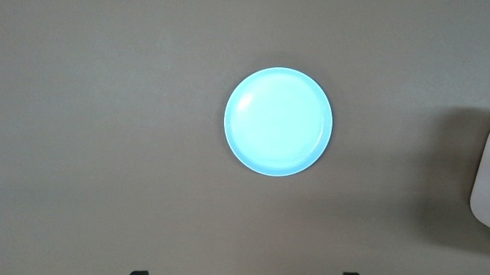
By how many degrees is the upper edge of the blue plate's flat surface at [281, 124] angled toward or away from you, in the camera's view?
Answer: Toward by 2°
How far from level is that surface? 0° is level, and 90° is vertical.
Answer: 1°
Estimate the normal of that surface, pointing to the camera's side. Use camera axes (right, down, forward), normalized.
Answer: [-0.11, 0.07, -0.99]
